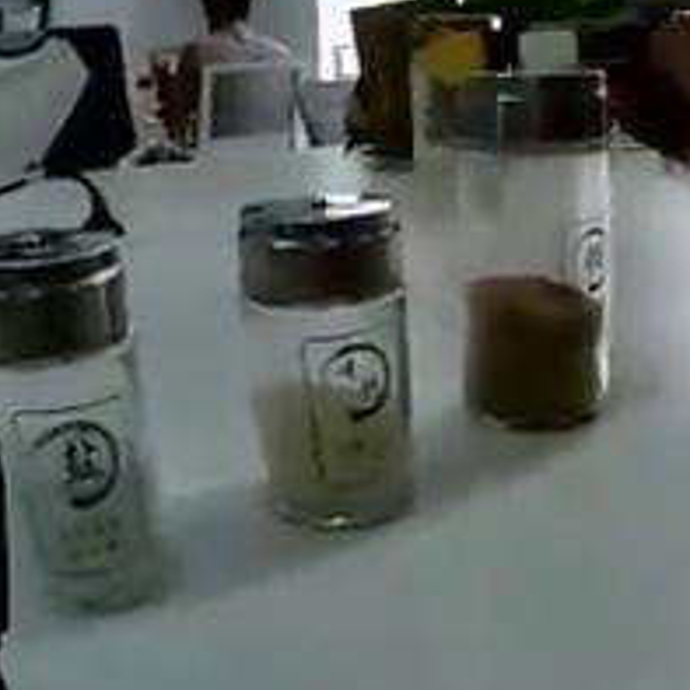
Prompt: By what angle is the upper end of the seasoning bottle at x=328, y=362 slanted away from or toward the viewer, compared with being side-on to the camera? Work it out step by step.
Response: Ends: upper x=318, y=197; lower x=341, y=526
Axis, lower to upper (right, down, forward): [-0.05, -0.96, -0.29]
Result: 19 deg toward the viewer

